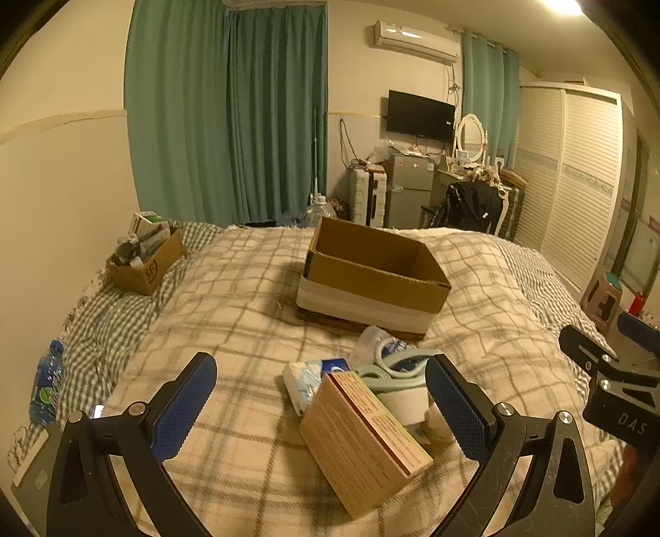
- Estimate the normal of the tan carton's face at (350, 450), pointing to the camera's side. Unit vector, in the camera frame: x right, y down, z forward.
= x=-0.77, y=-0.24, z=-0.59
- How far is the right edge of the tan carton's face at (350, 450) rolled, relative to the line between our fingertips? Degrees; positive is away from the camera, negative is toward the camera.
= -53
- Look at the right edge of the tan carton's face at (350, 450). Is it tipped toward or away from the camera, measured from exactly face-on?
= Toward.
